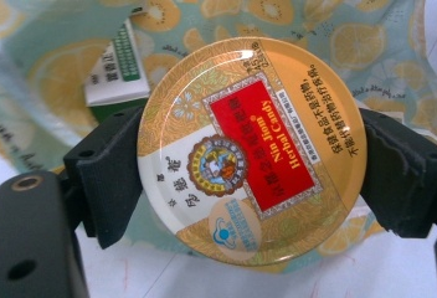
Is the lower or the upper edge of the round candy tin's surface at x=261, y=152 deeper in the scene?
The upper edge
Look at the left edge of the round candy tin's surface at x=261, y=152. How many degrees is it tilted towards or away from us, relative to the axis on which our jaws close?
Towards us by 3°
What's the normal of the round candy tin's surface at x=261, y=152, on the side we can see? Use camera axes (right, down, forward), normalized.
[0.02, -0.15, -0.99]
